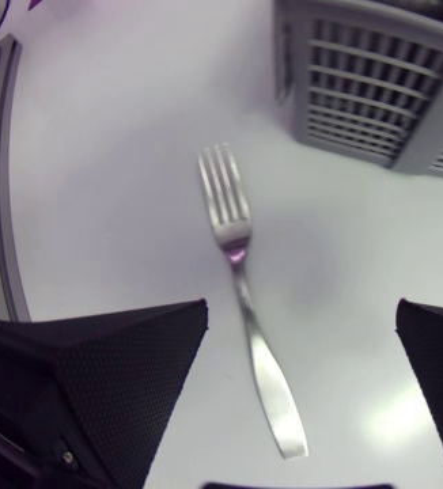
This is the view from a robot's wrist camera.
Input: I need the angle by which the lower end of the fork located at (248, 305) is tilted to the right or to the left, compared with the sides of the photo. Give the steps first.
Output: Ends: lower (296, 458); upper (213, 146)
Result: Right by 15 deg.
